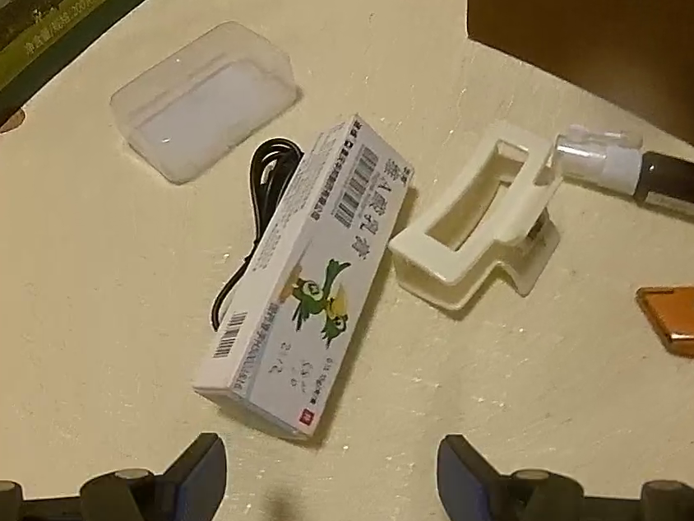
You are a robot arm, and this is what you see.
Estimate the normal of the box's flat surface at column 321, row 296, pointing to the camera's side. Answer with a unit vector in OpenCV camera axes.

x=0.63, y=-0.18, z=-0.76

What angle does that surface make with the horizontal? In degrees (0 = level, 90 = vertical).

47 degrees.

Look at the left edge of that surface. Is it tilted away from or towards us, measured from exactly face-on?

Towards.

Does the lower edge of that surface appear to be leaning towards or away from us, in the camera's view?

Towards.

